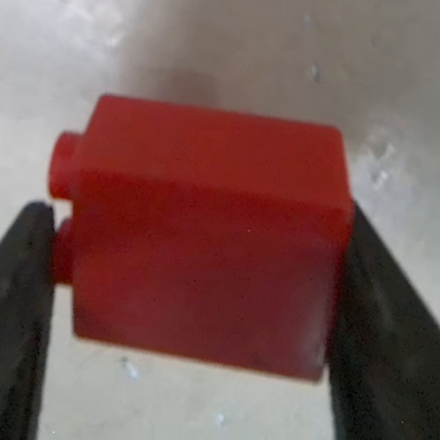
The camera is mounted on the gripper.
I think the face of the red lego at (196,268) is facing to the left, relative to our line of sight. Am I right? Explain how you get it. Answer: Normal (right, down, forward): (-0.10, 0.67, -0.73)
Result: Yes.
